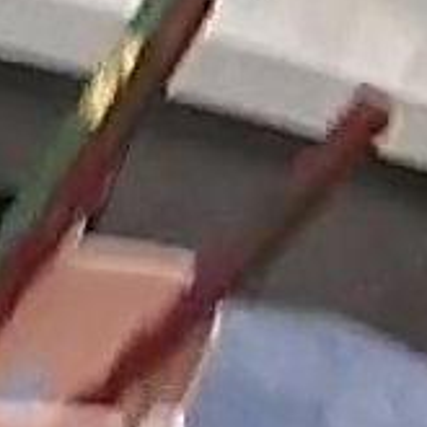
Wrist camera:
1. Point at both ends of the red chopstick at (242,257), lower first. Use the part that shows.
(90,407) and (387,103)
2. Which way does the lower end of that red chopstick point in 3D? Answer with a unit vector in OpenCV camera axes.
x=-0.71, y=0.69, z=0.12
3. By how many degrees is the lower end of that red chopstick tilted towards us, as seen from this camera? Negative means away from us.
-7
